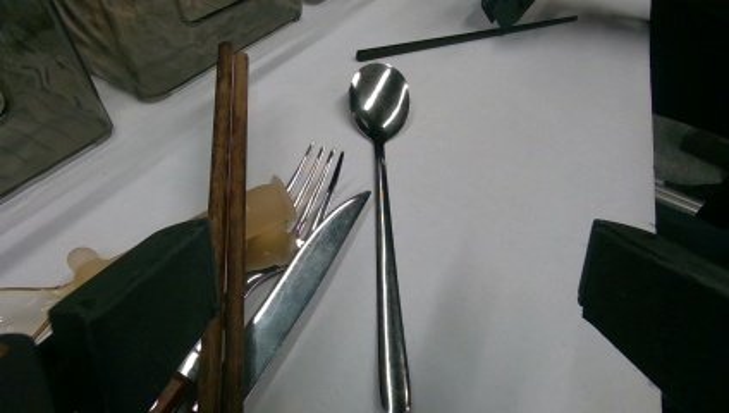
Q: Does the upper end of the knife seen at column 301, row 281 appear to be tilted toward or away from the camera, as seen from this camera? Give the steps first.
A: Ends: upper column 362, row 187; lower column 230, row 389
Axis, lower to upper (right, down, forward): [0.41, -0.67, 0.63]
Result: Away
